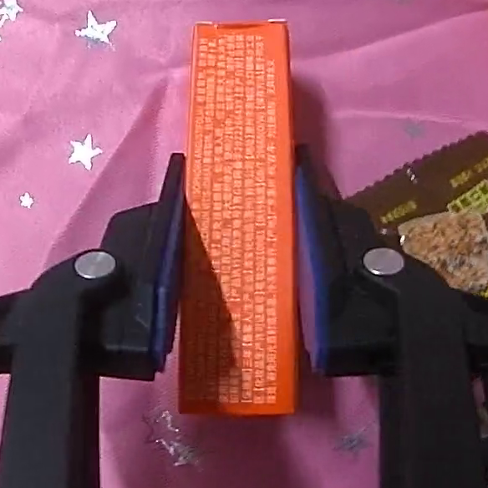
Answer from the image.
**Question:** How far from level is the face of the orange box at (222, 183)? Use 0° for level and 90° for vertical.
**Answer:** 5°

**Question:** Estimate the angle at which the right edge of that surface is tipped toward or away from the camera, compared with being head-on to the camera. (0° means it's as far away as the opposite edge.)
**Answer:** 7° toward

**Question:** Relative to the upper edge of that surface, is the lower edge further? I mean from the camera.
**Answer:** nope

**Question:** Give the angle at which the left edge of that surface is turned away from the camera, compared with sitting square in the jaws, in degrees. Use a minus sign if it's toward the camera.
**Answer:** 6

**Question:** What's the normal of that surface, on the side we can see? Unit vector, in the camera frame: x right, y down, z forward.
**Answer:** x=-0.07, y=-0.17, z=-0.98

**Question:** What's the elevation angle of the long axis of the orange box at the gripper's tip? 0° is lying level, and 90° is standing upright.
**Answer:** 2°

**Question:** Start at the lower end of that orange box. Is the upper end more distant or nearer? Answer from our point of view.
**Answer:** more distant

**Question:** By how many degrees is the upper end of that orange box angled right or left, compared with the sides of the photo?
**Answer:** 0°

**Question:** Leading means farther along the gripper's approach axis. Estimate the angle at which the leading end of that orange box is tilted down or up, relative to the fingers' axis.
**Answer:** 43° up

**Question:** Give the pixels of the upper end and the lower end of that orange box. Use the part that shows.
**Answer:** (236, 22) and (238, 415)

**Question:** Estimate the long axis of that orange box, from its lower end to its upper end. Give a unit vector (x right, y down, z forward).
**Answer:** x=-0.01, y=-0.99, z=0.15

